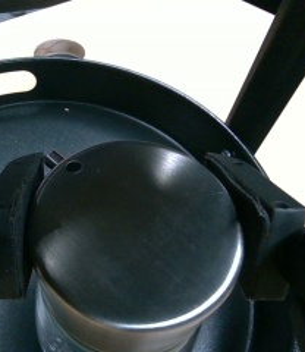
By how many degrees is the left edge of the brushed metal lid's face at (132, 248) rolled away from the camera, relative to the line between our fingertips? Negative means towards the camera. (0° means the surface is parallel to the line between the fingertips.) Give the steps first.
Normal (right, down, forward): [0.12, -0.62, -0.78]
Line between the fingertips: [0.99, 0.00, 0.17]
Result: 1
